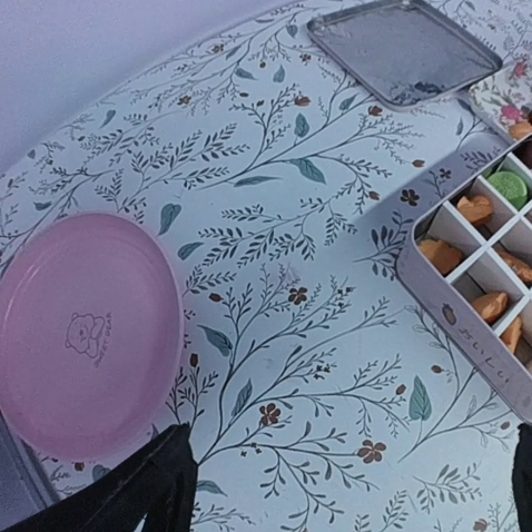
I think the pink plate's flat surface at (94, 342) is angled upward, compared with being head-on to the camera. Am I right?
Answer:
Yep
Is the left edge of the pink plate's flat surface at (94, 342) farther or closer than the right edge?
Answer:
Farther
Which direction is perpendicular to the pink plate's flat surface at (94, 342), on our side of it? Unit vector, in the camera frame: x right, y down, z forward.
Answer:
[-0.12, -0.33, -0.94]
